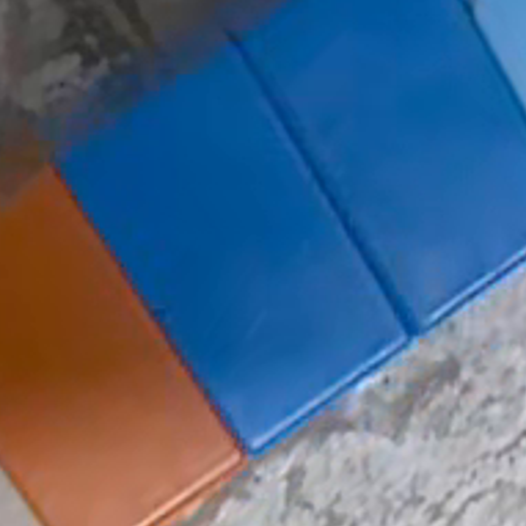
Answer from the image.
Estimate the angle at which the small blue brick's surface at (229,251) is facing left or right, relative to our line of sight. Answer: 2 degrees right.
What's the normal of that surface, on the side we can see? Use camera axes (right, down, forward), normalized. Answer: [0.05, -0.01, -1.00]
